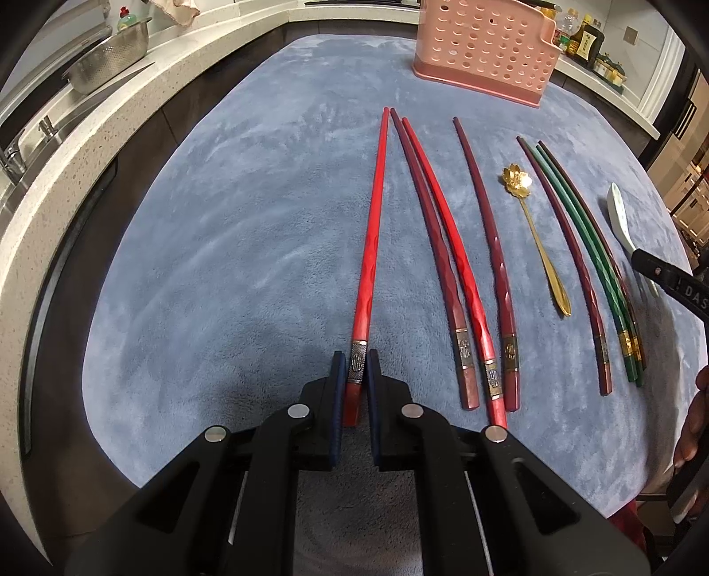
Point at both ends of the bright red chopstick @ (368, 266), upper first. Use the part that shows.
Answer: (386, 107) and (348, 426)
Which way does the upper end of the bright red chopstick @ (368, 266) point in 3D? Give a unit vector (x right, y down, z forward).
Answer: x=0.13, y=-0.91, z=0.40
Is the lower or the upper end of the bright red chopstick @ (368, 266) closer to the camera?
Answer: Lower
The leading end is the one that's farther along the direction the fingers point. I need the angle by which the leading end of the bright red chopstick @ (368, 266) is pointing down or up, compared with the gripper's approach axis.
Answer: Up by 51 deg
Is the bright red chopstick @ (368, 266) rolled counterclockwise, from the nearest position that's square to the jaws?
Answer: No
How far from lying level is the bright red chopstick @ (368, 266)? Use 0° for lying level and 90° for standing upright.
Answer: 0 deg
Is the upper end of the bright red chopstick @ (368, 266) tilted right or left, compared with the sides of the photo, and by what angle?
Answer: Right by 7 deg
